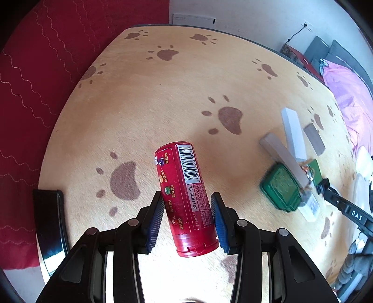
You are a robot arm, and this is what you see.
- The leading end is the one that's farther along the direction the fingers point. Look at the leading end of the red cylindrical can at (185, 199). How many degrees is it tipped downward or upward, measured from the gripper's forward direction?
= Up by 57 degrees.
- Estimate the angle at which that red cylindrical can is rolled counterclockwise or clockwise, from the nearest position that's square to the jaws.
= CCW by 15 degrees.
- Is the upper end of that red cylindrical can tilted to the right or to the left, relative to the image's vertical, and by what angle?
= Left by 12 degrees.
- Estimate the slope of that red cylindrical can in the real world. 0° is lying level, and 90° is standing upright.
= 2 degrees.
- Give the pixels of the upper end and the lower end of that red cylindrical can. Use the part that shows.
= (173, 142) and (198, 255)
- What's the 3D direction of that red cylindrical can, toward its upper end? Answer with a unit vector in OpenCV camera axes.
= (-0.21, -0.92, 0.33)
